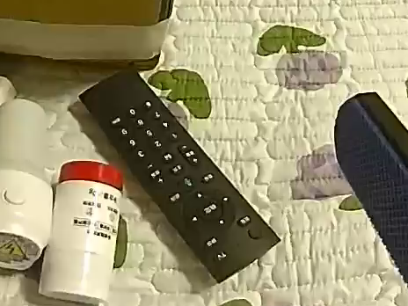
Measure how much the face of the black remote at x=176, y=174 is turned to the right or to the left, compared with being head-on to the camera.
3 deg to the right
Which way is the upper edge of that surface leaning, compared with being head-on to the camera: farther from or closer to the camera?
Farther from the camera
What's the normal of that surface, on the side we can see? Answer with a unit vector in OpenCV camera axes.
x=0.08, y=-0.50, z=-0.86
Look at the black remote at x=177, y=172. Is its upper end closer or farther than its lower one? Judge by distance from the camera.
Farther
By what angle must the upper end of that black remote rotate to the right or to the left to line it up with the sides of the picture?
Turn it 38 deg to the right
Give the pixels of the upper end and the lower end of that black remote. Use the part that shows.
x=104, y=76 and x=251, y=264
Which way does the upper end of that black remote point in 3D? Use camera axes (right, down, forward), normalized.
x=-0.59, y=-0.72, z=0.36
